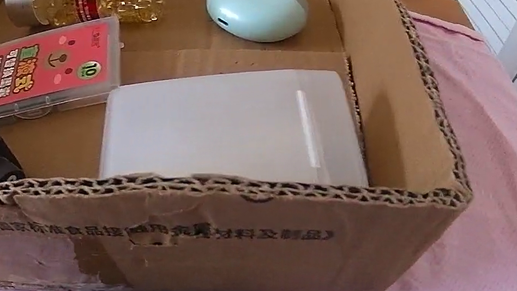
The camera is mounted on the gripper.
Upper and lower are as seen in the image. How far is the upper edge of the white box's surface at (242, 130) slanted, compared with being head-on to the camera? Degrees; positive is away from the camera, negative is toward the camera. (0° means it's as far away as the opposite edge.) 37
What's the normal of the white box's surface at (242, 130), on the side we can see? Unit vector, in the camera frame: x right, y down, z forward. [0.02, -0.58, -0.82]
